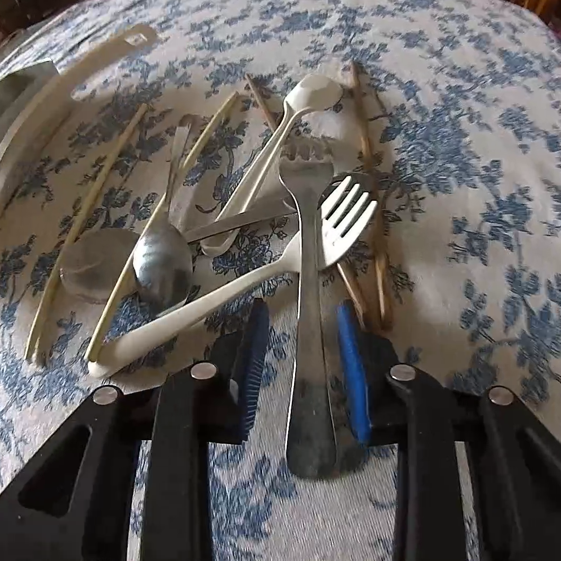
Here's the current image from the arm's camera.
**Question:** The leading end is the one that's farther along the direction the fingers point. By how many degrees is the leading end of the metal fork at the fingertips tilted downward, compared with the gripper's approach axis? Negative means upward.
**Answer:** -46

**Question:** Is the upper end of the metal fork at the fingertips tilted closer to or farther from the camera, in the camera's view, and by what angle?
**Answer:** 20° farther

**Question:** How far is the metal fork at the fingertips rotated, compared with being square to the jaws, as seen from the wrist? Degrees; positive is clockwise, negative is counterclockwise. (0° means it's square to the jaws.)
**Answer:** 0

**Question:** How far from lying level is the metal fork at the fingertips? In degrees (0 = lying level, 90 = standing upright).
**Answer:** 3°

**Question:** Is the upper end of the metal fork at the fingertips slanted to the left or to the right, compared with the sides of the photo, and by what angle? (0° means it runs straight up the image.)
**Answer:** 1° left

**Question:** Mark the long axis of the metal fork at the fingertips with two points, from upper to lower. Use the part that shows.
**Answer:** x=307, y=138 and x=310, y=478

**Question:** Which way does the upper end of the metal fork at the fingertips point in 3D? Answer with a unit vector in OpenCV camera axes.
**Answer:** [0.03, -0.94, 0.34]

